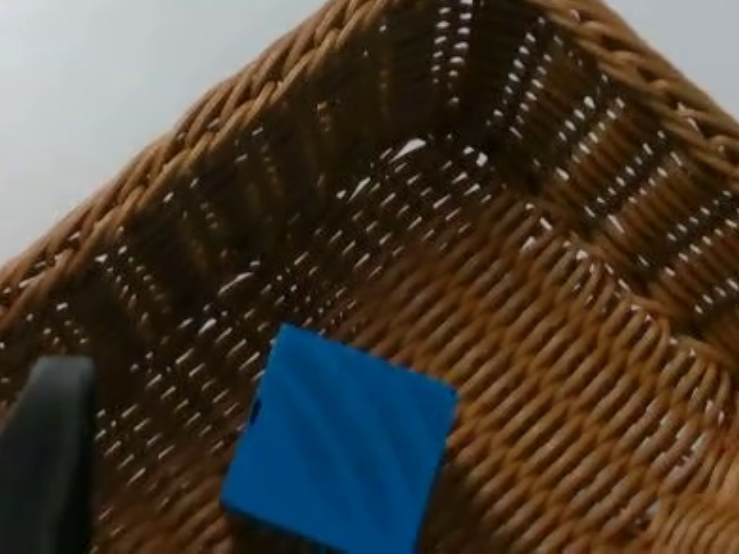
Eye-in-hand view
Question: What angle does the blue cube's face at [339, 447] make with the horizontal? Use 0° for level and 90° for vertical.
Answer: 3°.

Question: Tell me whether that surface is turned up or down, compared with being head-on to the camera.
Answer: Up.

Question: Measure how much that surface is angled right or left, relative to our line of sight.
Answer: 3° right.

